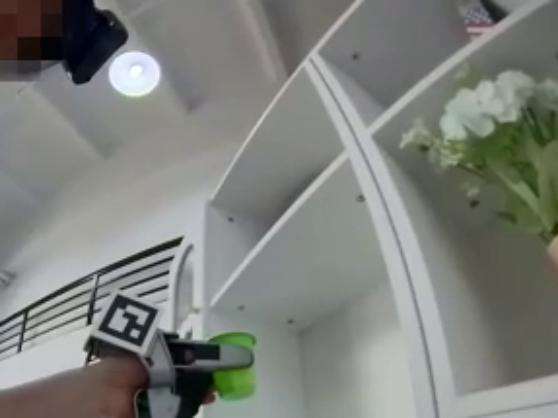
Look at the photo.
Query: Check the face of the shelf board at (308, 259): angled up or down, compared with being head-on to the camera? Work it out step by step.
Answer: Normal (right, down, forward): x=0.08, y=0.65, z=-0.75
Result: down
